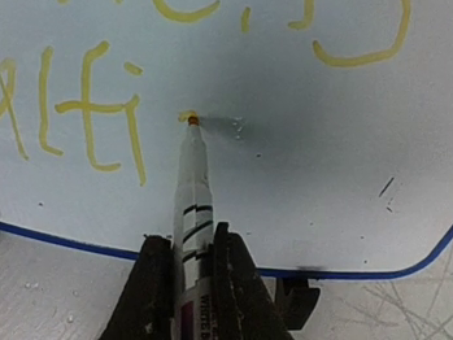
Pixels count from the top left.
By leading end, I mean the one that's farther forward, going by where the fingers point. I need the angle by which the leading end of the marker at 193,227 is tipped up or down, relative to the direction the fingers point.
Down by 11°.
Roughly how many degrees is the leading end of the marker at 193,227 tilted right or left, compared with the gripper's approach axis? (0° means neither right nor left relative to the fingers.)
Right by 1°.
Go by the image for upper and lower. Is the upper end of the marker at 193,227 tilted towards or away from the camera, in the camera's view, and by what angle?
Away by 54°.
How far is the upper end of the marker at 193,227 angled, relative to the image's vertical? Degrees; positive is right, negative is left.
1
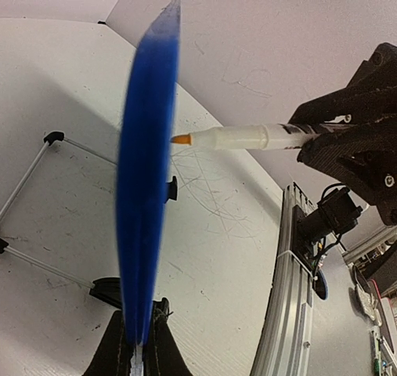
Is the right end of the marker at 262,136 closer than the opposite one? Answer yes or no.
No.
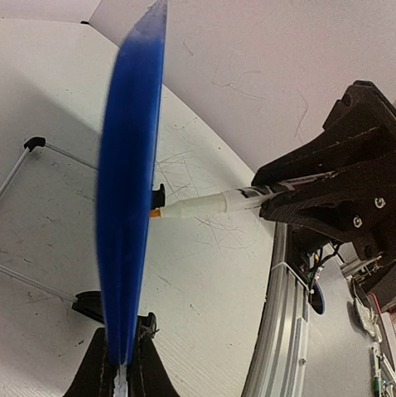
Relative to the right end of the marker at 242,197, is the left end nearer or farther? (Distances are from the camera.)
Nearer.
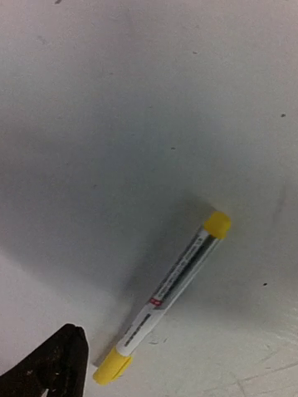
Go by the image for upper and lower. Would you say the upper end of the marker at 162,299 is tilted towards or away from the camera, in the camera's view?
Towards.
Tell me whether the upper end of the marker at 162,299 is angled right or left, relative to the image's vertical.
Right.
